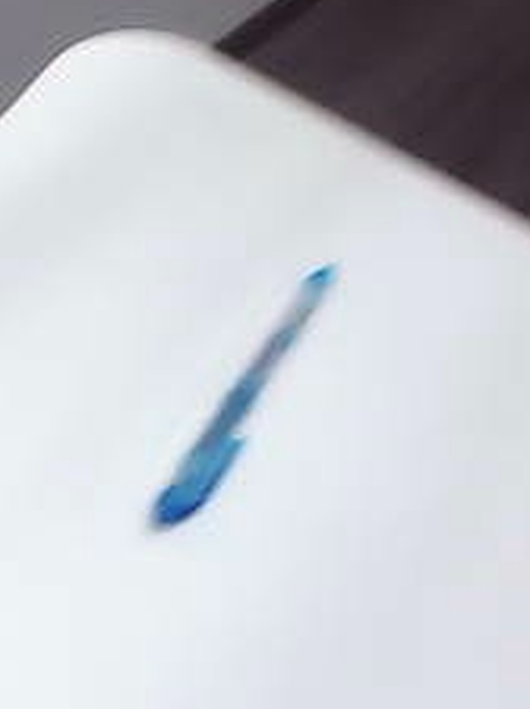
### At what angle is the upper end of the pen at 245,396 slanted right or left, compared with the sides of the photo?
right by 31 deg

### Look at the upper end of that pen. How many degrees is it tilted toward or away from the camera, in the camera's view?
away by 44 deg

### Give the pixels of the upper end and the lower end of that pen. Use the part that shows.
326,262 and 166,528

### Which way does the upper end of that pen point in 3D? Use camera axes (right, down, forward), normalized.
(0.36, -0.61, 0.71)

